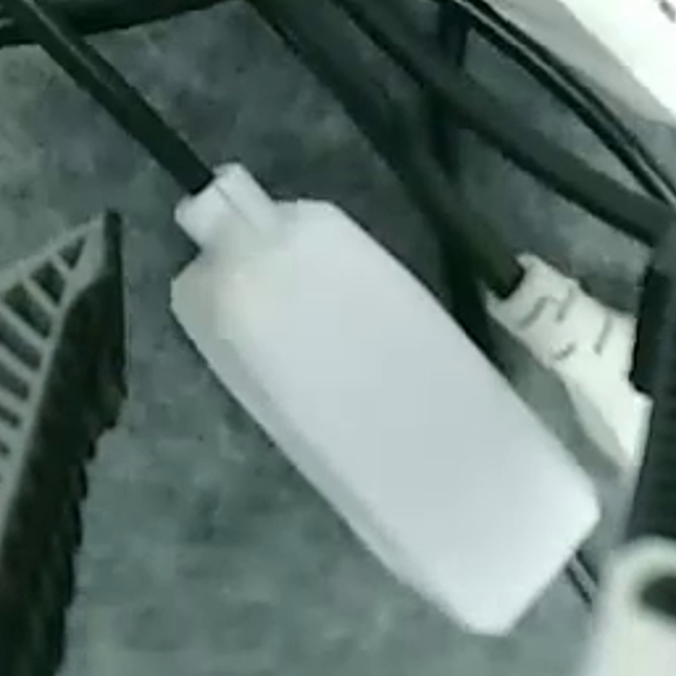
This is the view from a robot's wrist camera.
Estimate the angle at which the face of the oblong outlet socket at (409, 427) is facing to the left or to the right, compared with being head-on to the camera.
19 degrees right
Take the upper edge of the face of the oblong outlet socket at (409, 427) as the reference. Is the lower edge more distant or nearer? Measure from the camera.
more distant
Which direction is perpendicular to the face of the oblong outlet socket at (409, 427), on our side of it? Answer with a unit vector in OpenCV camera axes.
[0.26, 0.14, -0.95]
